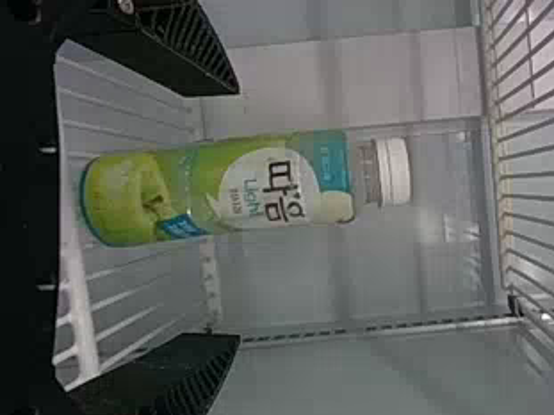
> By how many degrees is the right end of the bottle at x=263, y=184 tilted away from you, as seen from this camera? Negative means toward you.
-16
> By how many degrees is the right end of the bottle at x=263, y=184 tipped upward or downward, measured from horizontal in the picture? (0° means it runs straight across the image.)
7° up
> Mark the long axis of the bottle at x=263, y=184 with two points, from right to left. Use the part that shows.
x=409, y=167 and x=81, y=205
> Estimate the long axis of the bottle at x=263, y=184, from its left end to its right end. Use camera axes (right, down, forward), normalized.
(0.97, -0.12, -0.21)
